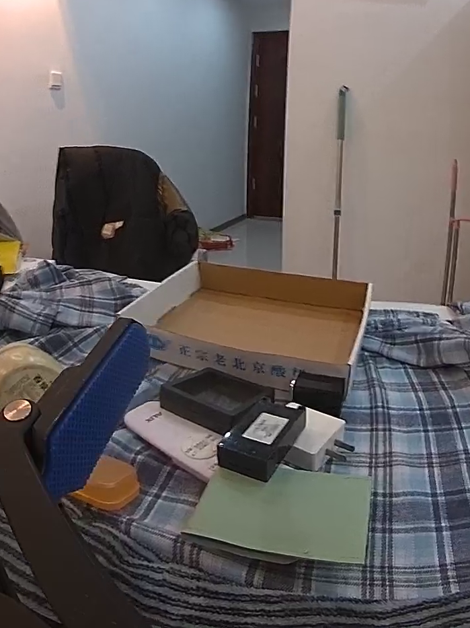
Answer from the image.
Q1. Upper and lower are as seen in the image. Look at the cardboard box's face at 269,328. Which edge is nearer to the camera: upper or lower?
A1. Lower

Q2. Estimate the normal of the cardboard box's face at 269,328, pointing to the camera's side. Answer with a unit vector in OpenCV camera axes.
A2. (-0.03, -0.88, -0.47)

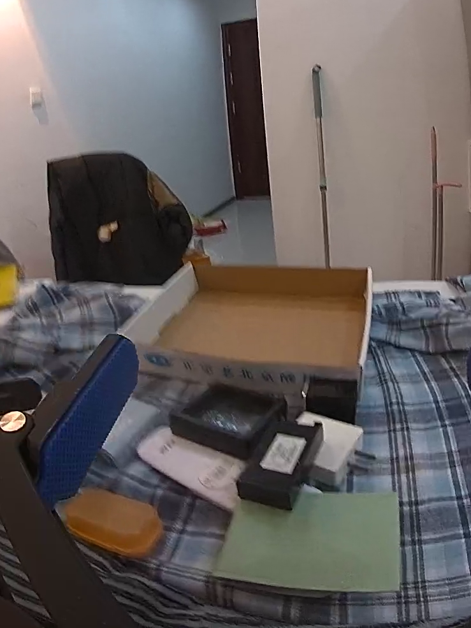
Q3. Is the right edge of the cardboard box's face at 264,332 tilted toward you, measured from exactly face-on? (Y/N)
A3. Y

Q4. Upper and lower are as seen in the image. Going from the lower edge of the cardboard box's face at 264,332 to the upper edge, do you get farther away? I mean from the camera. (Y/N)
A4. Y

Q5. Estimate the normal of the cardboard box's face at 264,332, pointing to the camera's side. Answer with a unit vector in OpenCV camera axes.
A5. (-0.14, -0.85, -0.51)

